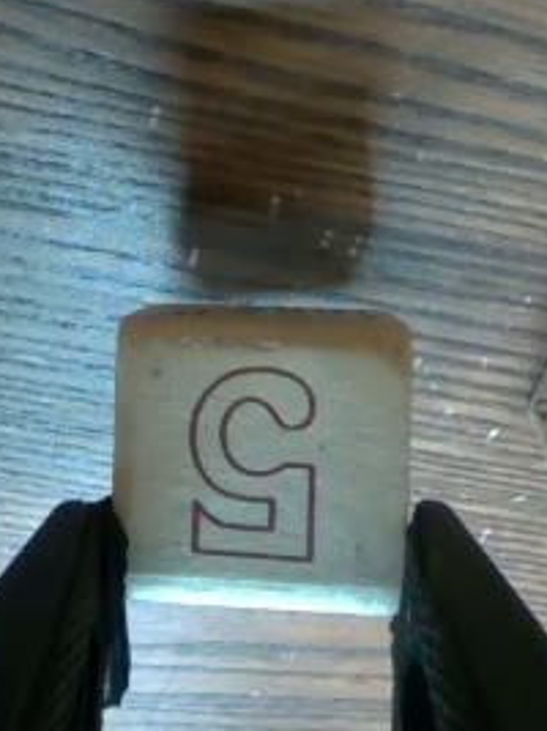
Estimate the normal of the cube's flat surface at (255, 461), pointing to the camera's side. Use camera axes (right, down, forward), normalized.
[0.00, 0.03, -1.00]
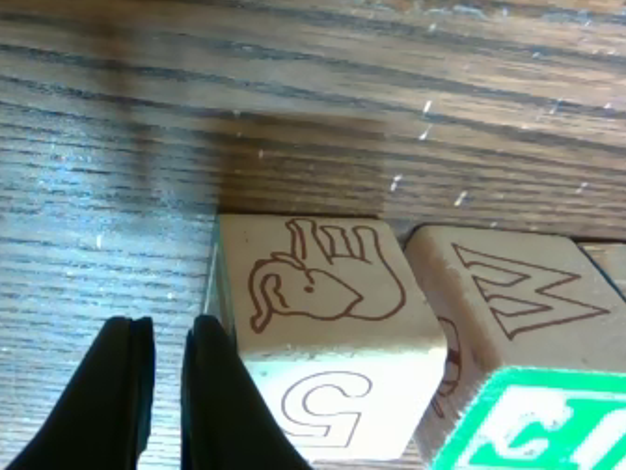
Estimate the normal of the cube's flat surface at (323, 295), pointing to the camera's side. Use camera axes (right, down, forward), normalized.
[0.19, -0.74, -0.64]
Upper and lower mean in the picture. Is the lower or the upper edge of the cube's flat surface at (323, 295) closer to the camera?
lower
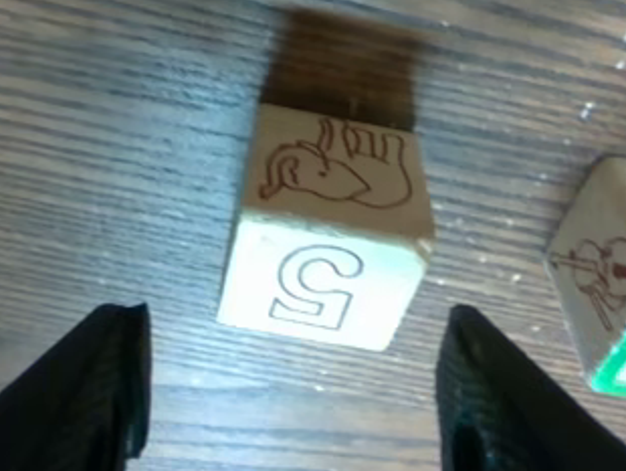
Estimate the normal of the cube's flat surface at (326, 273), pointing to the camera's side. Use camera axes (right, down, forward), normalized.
[-0.03, 0.69, -0.73]
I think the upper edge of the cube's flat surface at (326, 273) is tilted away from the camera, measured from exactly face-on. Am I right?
no
